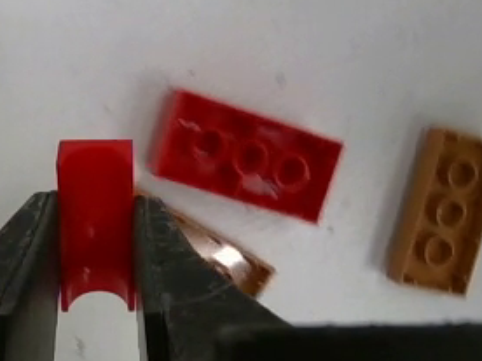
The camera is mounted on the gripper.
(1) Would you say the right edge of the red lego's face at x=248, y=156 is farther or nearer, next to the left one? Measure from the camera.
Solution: farther
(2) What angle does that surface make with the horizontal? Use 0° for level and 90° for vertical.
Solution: 5 deg
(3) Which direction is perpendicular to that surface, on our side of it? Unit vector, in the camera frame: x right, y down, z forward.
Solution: (0.27, 0.19, -0.94)
